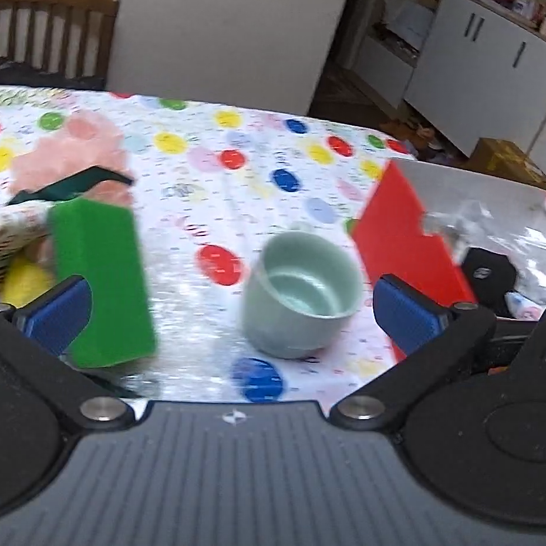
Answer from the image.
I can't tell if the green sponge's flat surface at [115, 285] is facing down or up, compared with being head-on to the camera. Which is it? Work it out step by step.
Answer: Normal (right, down, forward): x=0.94, y=-0.20, z=-0.29
Result: up
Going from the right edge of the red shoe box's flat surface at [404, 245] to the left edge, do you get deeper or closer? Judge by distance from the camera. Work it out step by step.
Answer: Normal (right, down, forward): x=-0.95, y=-0.10, z=-0.31
Result: deeper
